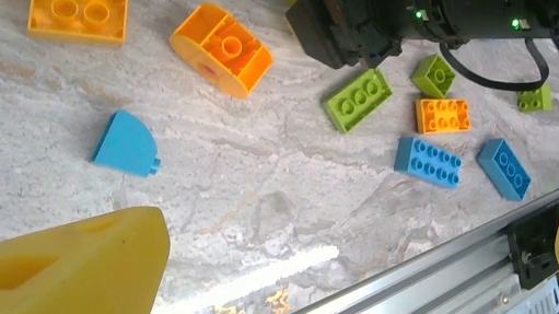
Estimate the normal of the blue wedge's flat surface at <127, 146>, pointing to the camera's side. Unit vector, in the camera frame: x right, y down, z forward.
x=0.42, y=-0.01, z=-0.91
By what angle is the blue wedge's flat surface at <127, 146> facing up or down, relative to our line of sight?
2 deg up
